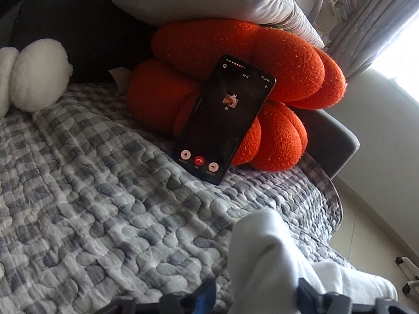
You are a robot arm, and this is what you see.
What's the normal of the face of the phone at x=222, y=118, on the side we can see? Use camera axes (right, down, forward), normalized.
x=-0.04, y=0.21, z=-0.98
